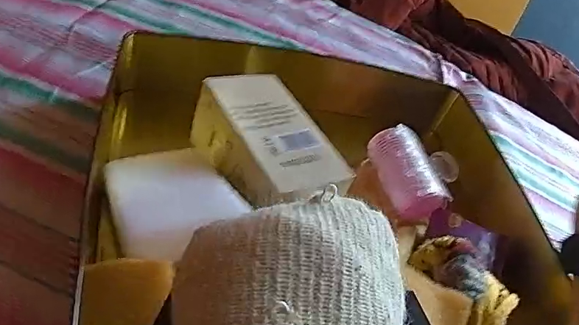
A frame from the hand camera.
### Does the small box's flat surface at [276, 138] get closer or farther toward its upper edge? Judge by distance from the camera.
farther

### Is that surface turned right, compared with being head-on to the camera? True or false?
true

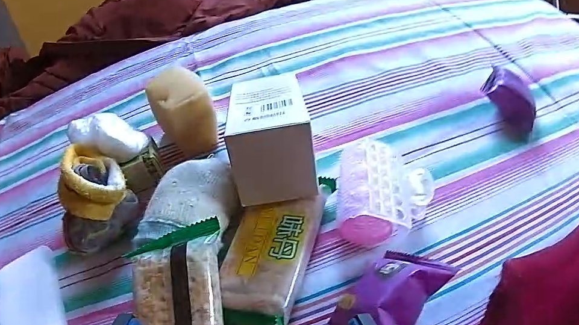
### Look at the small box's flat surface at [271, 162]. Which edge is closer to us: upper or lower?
the upper edge

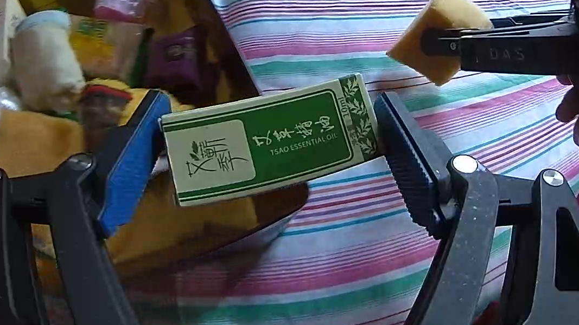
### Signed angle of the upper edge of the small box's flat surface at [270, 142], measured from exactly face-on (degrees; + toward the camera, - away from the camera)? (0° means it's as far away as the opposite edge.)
-5

